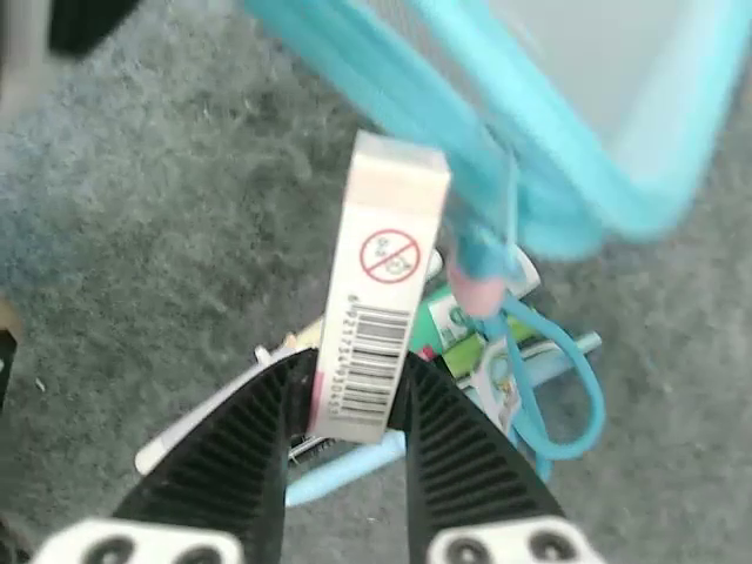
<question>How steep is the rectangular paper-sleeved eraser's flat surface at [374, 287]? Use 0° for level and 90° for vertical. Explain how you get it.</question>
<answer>Normal (right, down, forward): [0.01, 0.50, -0.87]
Up: [0.05, 0.16, -0.99]
Result: 21 degrees.</answer>
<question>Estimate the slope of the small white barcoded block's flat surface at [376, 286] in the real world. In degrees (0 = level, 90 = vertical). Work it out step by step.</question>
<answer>Normal (right, down, forward): [0.02, 0.50, -0.87]
Up: [0.05, 0.16, -0.99]
Result: 21 degrees.</answer>
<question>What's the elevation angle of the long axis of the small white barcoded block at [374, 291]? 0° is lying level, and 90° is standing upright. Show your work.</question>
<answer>Ends: upper [409, 142]; lower [338, 443]
Axis, lower to upper (right, down, forward): [0.20, -0.85, -0.48]
Up: [0.05, 0.16, -0.99]
Result: 20 degrees.</answer>
